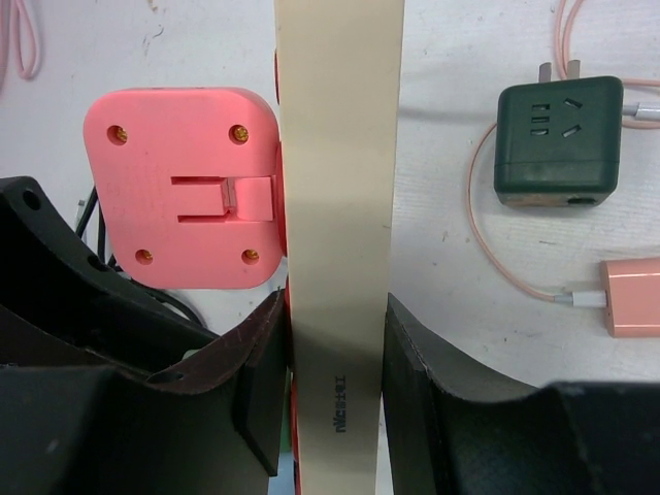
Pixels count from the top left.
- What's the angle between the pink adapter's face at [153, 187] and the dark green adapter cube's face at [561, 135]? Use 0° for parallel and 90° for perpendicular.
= 37 deg
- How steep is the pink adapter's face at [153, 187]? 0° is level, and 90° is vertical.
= 37 deg
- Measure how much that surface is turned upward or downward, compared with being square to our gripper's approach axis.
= 25 deg upward
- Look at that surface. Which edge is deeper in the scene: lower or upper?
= The lower edge
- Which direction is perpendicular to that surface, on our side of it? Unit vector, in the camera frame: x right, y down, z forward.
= (-0.03, 0.42, -0.91)
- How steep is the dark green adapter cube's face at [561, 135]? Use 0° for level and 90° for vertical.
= 1 deg
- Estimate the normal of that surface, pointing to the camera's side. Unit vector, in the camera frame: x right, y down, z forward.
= (-0.46, -0.05, -0.88)
